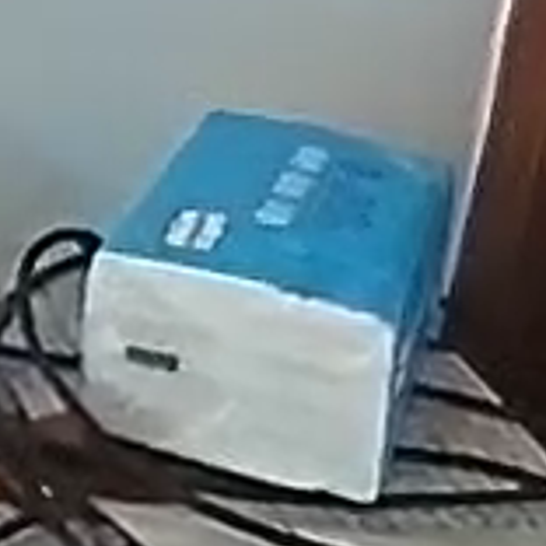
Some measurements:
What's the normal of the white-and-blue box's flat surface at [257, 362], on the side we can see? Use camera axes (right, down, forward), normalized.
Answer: [-0.19, 0.30, -0.94]
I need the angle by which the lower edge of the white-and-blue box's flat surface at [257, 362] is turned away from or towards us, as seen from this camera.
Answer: 20° away from us
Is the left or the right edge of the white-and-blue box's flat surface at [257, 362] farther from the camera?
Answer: the left edge
